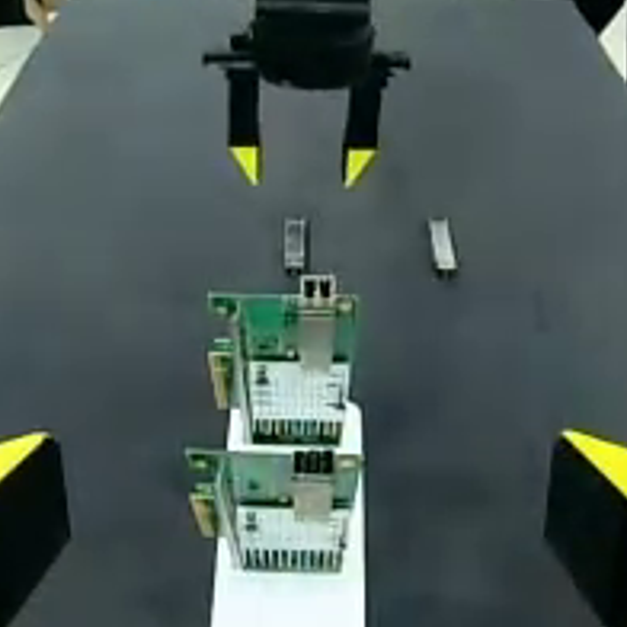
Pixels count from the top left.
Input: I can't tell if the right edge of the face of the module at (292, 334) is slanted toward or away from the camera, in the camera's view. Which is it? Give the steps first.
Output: Normal (right, down, forward): [-0.11, 0.77, -0.63]
Result: toward
